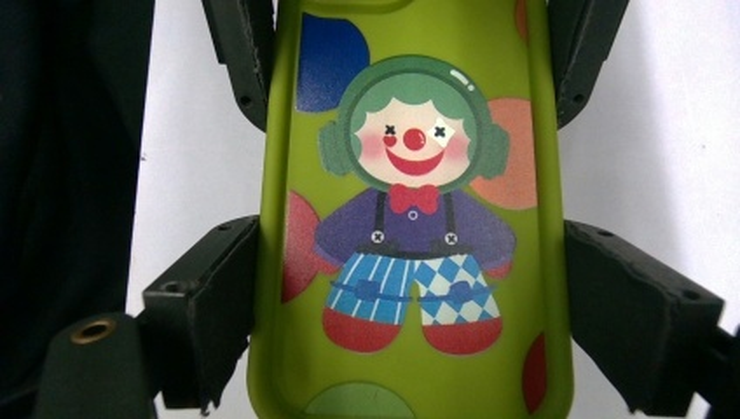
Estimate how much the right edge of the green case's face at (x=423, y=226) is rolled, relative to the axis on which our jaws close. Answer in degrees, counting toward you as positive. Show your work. Normal (right, down, forward): (0.00, -0.20, -0.98)
Line between the fingertips: (1.00, 0.01, 0.01)
Result: 0
